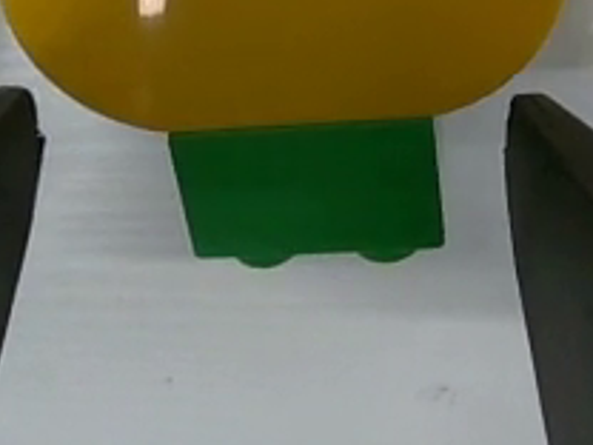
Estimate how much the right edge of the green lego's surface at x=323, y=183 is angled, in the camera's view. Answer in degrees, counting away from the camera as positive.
-3

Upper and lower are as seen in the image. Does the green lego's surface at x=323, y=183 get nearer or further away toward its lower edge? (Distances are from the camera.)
further away

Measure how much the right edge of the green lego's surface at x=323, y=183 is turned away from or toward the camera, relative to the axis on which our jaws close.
3 deg toward the camera

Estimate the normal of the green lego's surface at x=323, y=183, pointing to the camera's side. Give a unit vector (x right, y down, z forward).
(-0.06, 0.63, -0.78)

